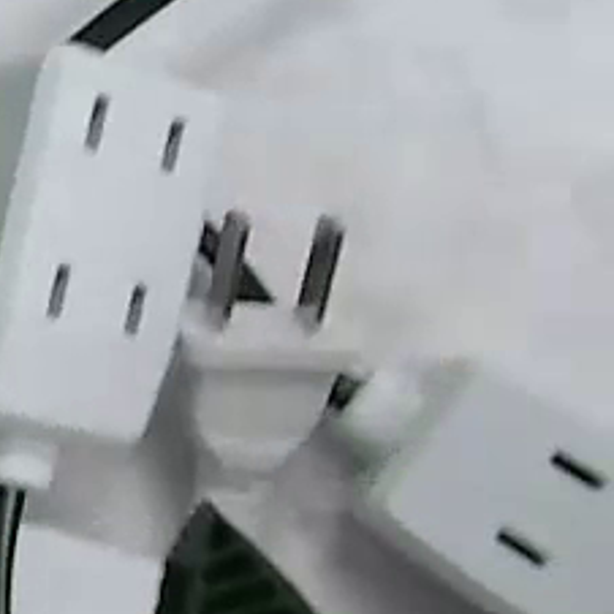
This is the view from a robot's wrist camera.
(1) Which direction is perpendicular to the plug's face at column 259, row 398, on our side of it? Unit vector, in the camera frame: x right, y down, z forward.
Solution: x=-0.11, y=0.11, z=-0.99
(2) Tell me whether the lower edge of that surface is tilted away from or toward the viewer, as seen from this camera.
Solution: Away
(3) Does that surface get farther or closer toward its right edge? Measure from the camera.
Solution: Closer
